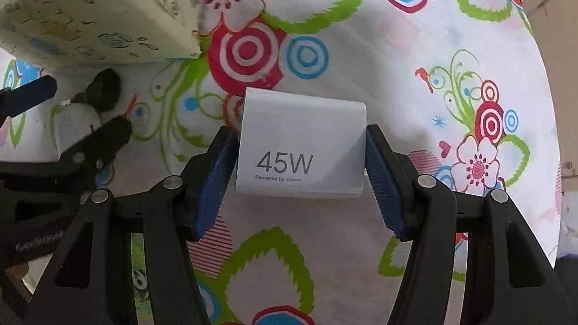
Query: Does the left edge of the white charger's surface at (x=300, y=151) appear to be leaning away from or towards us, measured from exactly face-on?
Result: Towards
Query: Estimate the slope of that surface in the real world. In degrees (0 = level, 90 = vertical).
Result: 15°
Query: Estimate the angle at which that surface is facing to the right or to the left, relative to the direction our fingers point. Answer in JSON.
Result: {"direction": "right", "degrees": 15}
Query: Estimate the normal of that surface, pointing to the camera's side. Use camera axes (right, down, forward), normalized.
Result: [0.19, 0.08, -0.98]
